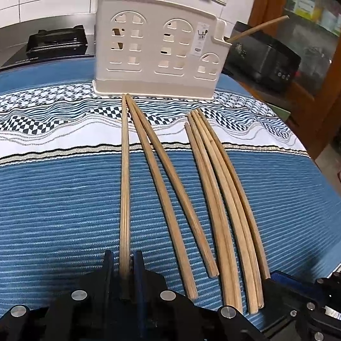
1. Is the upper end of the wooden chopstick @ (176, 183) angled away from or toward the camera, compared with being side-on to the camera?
Away
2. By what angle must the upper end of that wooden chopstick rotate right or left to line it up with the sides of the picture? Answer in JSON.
{"turn": "right", "degrees": 25}
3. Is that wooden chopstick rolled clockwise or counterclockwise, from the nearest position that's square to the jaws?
Counterclockwise
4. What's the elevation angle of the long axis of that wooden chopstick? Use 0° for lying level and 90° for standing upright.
1 degree
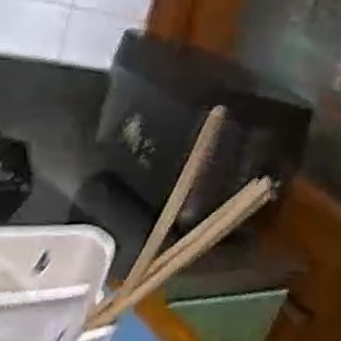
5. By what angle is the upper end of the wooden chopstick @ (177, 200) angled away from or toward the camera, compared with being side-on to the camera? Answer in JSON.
{"direction": "toward", "degrees": 7}
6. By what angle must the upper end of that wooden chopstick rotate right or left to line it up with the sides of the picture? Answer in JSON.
{"turn": "left", "degrees": 27}
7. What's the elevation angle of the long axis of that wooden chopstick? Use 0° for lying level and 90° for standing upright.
77 degrees
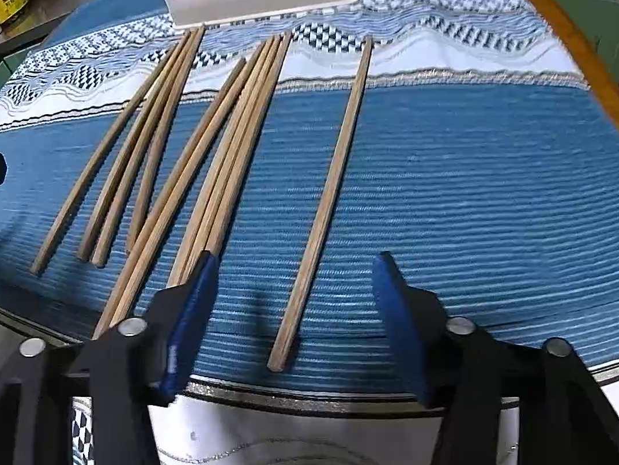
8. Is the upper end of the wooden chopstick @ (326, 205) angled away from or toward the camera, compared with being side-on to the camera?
Away
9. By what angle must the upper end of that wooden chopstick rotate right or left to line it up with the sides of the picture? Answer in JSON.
{"turn": "left", "degrees": 16}
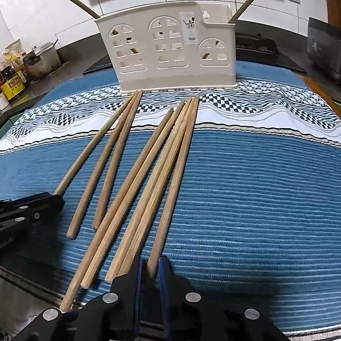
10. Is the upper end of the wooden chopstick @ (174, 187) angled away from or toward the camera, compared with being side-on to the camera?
Away
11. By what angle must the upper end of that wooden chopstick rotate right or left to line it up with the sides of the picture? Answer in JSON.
{"turn": "left", "degrees": 15}
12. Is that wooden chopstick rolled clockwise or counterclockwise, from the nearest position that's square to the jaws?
Clockwise
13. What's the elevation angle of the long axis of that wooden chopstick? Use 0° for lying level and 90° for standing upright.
0 degrees
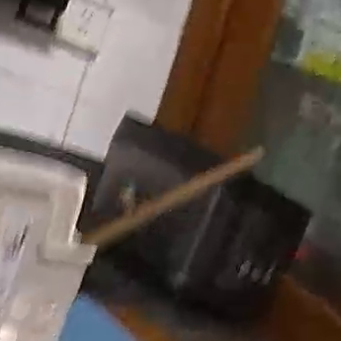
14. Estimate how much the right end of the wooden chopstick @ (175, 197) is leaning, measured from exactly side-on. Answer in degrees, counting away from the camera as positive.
5
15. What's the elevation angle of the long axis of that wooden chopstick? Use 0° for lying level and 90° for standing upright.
53 degrees
